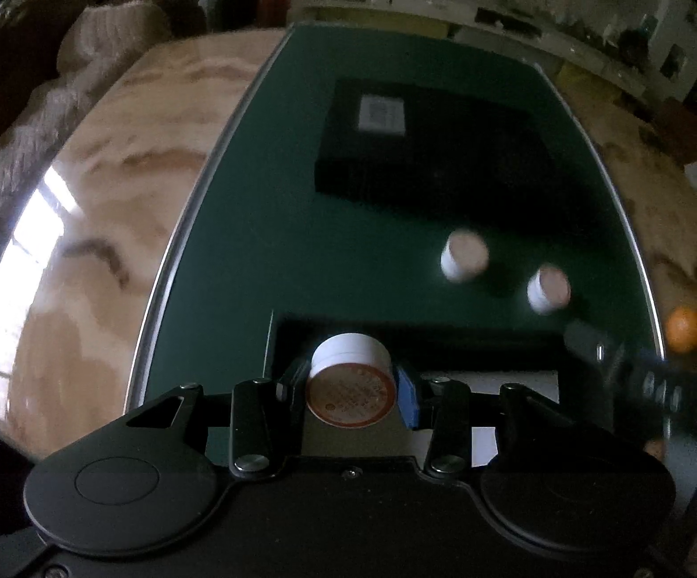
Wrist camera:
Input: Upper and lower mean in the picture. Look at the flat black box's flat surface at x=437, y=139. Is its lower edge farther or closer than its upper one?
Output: closer
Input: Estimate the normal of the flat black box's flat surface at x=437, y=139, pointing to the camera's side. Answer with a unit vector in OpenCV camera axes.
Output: (0.05, -0.41, -0.91)
